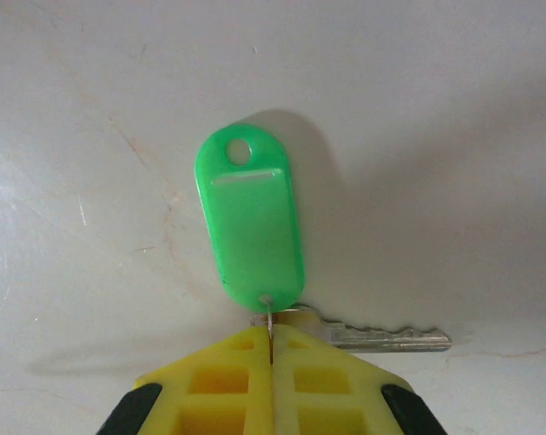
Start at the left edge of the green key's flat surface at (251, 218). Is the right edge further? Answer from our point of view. No
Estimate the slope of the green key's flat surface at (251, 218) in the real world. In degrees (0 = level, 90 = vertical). 4 deg
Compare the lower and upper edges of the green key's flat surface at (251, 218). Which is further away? Lower
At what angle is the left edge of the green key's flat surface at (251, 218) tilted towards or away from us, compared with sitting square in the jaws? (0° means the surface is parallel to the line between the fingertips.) 8 deg away
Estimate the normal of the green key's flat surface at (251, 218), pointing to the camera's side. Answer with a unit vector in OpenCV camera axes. x=-0.14, y=0.35, z=-0.93
